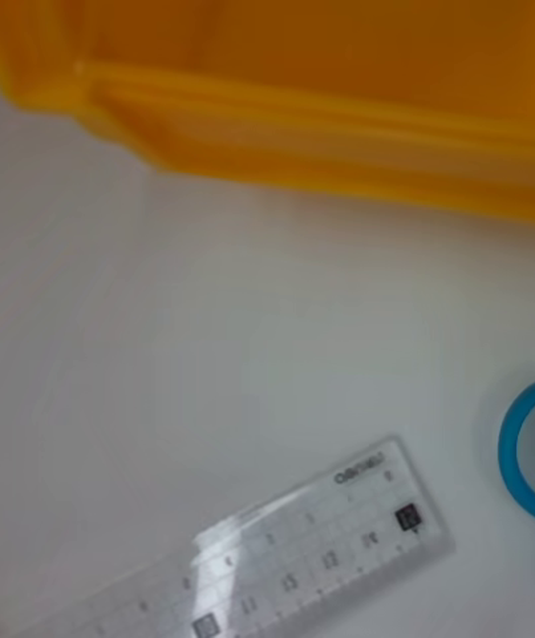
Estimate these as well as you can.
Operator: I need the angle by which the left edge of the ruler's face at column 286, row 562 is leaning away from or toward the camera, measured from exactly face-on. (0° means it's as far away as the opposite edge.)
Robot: 9 degrees away from the camera
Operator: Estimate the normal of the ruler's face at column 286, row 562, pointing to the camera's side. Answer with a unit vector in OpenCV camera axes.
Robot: x=-0.18, y=-0.15, z=-0.97
